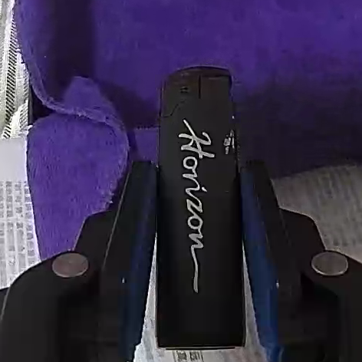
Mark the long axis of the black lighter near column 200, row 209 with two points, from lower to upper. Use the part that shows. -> column 198, row 350 and column 201, row 67
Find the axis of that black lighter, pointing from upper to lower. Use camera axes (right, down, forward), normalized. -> x=-0.02, y=0.96, z=-0.27
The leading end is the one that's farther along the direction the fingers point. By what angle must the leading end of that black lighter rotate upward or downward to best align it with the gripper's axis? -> Turn it 44° downward.
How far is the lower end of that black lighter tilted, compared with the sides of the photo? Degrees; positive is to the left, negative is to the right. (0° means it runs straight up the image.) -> 1
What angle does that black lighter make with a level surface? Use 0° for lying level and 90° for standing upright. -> 6°.
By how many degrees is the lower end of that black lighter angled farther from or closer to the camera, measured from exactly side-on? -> 13° closer to the camera.
